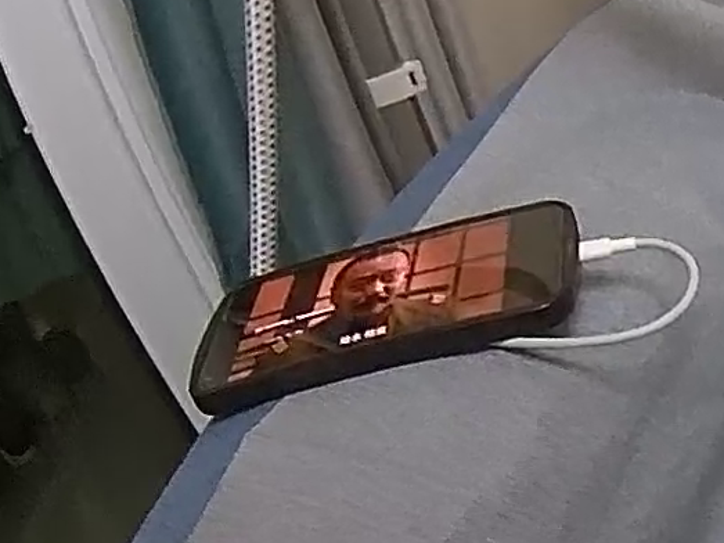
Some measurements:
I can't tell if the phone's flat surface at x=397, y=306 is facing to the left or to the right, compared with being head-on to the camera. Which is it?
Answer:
To the left
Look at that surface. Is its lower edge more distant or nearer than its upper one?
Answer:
Nearer
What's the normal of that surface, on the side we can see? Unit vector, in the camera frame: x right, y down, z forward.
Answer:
x=-0.34, y=-0.80, z=-0.50
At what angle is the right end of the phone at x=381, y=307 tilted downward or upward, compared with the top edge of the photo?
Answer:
17 degrees upward
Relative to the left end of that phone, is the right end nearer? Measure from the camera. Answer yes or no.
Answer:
Yes
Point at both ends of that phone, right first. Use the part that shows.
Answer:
x=581, y=254 and x=185, y=371
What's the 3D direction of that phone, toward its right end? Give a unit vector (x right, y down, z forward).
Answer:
x=0.94, y=-0.24, z=-0.25
